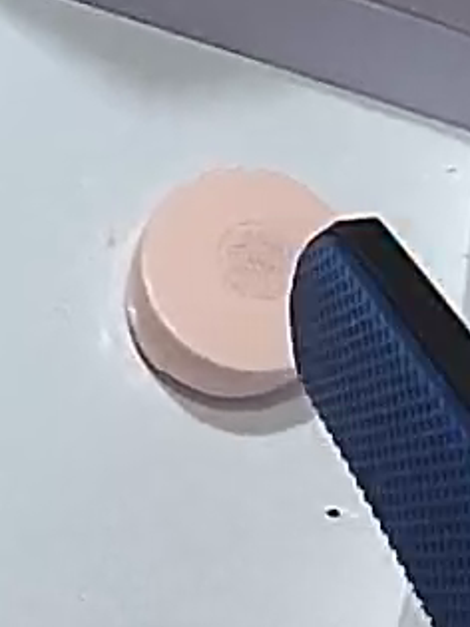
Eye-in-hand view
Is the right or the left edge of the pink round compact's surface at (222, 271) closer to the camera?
Left.
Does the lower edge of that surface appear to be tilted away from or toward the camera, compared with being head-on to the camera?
Toward.
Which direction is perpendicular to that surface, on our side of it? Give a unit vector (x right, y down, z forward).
[0.25, -0.38, -0.89]
